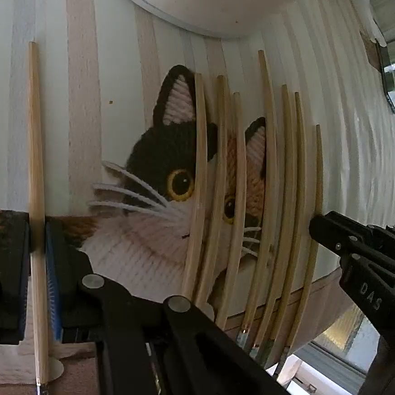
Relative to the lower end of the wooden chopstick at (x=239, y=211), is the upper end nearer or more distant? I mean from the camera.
nearer
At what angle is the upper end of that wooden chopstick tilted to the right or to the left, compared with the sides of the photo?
4° right
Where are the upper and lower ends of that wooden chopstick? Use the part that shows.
(x=236, y=92) and (x=218, y=328)
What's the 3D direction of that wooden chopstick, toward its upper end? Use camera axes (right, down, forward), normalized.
(0.03, -1.00, -0.09)
